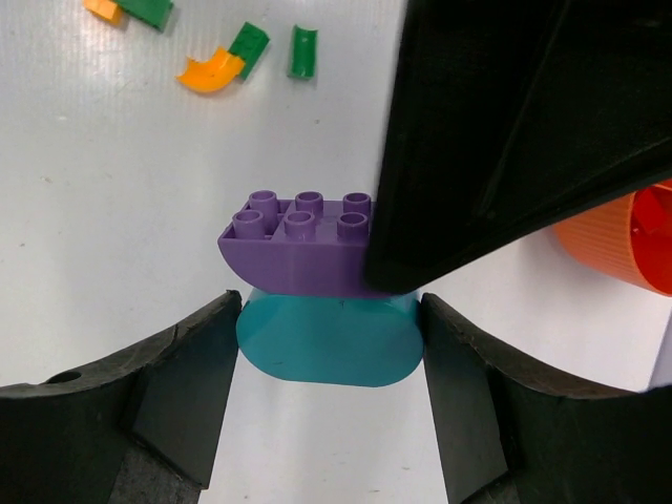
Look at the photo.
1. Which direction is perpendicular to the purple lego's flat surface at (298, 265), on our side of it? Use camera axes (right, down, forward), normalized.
(-0.15, 0.48, -0.86)
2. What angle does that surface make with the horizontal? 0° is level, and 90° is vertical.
27°.
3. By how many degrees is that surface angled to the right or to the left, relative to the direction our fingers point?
8° left.
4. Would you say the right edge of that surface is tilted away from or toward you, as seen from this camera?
Toward.
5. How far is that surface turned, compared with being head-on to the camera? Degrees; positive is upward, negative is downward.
-31
